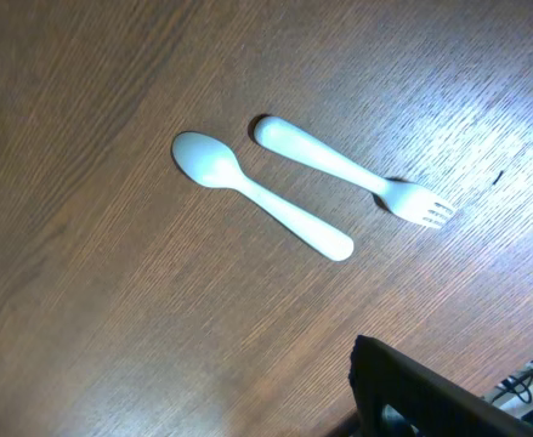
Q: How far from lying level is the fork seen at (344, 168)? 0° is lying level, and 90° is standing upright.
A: 0 deg
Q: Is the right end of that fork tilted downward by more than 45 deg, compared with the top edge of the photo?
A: no
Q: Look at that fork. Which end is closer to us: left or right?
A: left
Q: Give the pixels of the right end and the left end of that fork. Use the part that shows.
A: (447, 220) and (256, 124)
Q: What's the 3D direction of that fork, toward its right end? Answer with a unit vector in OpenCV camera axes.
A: x=0.84, y=0.43, z=0.32
